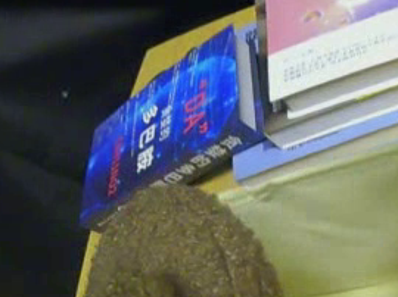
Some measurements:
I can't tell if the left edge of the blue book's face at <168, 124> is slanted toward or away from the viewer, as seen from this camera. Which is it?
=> away
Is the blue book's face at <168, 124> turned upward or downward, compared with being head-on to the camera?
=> up
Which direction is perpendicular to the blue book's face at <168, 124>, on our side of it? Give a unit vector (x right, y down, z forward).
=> x=-0.76, y=-0.41, z=-0.50
